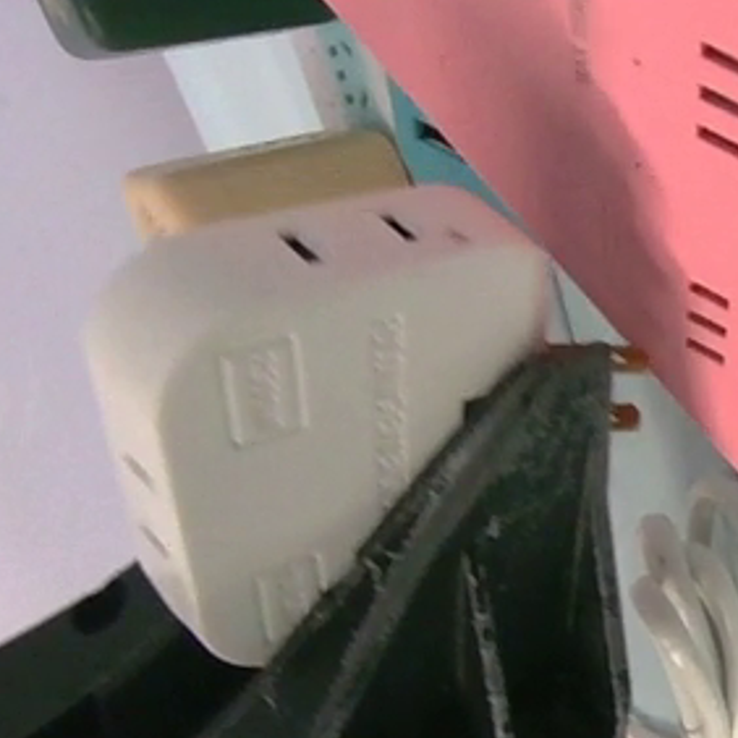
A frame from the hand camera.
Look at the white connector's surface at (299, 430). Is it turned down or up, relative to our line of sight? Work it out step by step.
Normal (right, down, forward): x=0.48, y=0.51, z=-0.71
Result: Down
